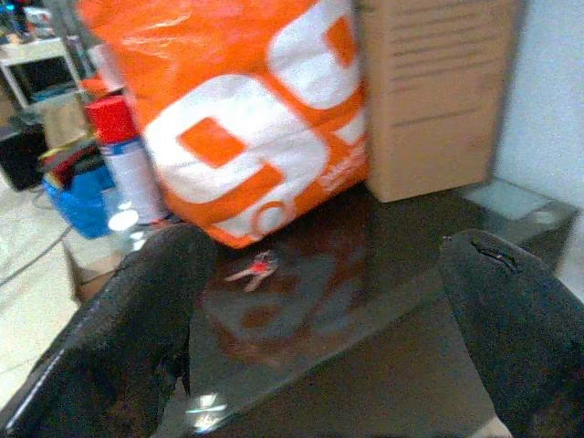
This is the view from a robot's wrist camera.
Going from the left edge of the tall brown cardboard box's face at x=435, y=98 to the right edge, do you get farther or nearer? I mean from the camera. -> Farther.
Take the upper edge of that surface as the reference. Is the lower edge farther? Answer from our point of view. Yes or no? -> Yes.
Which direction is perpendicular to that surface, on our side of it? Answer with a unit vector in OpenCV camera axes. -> x=0.23, y=0.52, z=-0.82
